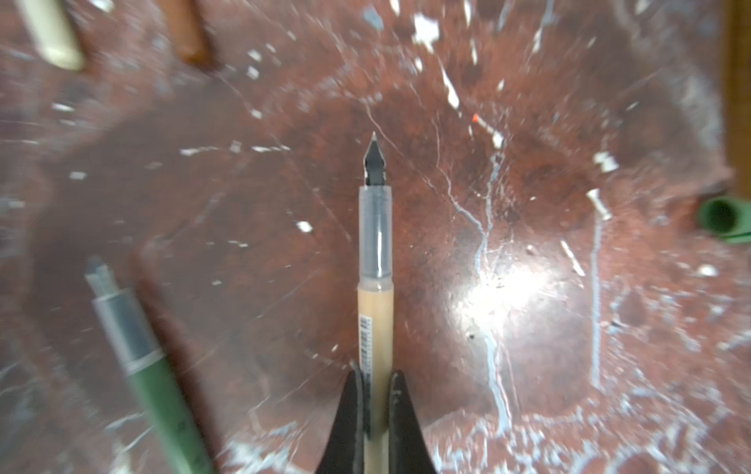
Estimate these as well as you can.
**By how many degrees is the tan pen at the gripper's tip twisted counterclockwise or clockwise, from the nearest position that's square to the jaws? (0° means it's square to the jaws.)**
2° CCW

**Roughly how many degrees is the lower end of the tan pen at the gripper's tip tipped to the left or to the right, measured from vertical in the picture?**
2° right

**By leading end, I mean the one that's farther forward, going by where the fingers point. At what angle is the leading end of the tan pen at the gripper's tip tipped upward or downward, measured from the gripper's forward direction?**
67° up

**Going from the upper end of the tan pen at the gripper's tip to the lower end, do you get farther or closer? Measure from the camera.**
farther

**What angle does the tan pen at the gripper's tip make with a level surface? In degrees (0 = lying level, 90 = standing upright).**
1°

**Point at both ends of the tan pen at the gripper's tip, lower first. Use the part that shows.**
(379, 473) and (370, 133)

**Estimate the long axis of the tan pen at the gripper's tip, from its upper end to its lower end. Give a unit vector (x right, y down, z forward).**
[0.03, 1.00, 0.07]

